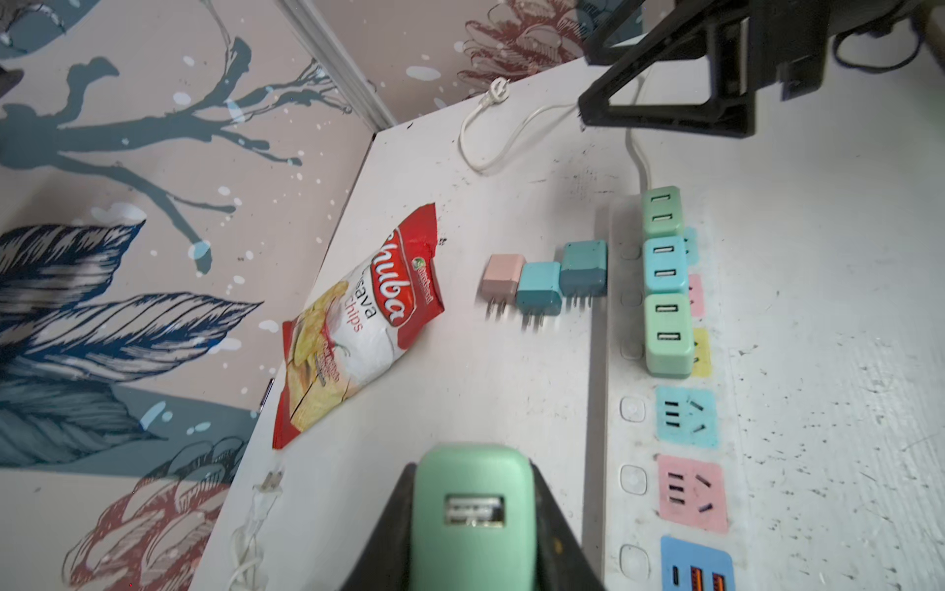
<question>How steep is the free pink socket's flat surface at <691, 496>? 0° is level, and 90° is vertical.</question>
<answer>1 deg</answer>
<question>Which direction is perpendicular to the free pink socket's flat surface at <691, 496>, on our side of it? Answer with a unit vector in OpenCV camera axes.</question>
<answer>[-0.43, -0.46, -0.77]</answer>
